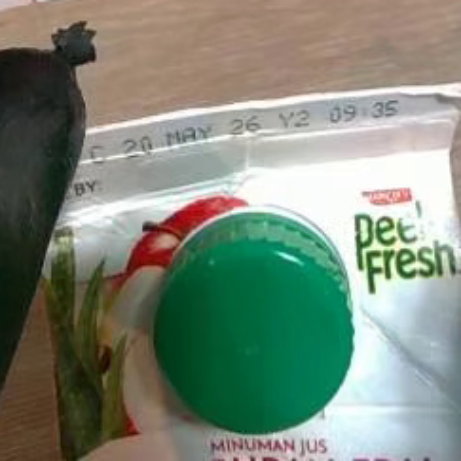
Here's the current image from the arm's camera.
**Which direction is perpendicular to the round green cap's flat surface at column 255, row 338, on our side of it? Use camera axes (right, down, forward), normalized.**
x=-0.02, y=0.14, z=-0.99

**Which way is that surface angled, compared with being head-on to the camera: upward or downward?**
down

